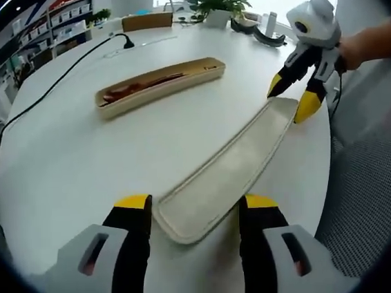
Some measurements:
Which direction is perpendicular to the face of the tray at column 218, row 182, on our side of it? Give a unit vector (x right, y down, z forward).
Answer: [-0.06, -0.65, -0.76]
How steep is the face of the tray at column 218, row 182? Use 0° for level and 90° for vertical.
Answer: 9°.
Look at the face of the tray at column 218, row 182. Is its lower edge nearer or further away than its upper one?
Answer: Nearer.
